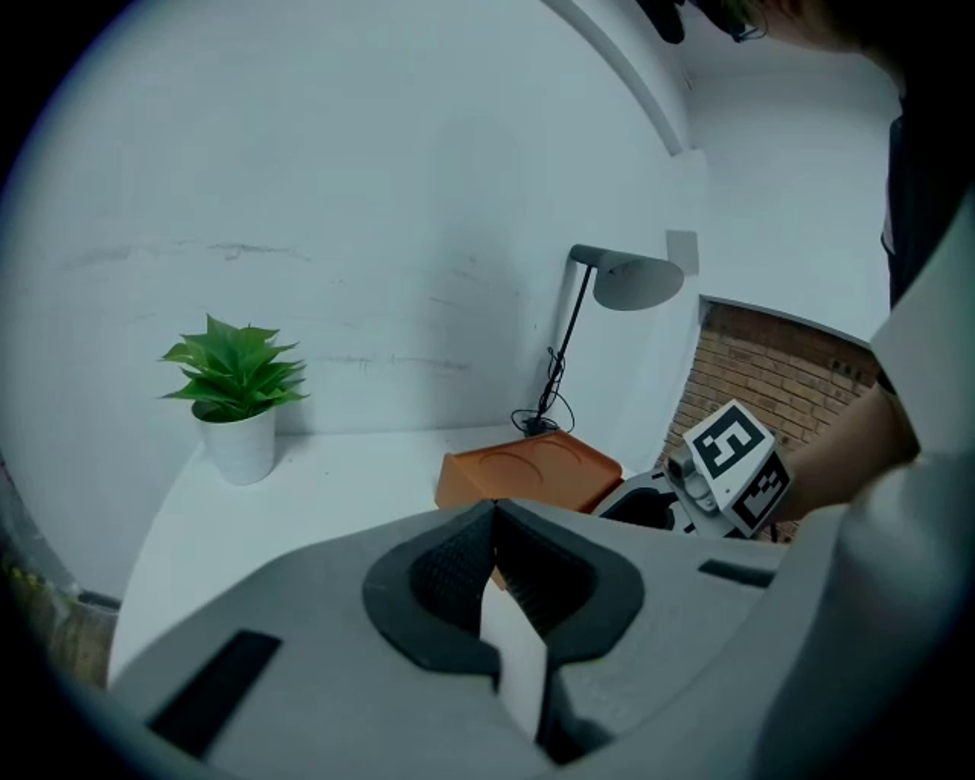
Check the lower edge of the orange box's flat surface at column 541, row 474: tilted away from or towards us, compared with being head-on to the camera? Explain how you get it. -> Normal (right, down, forward): (0.25, -0.92, -0.29)
Result: Towards us.
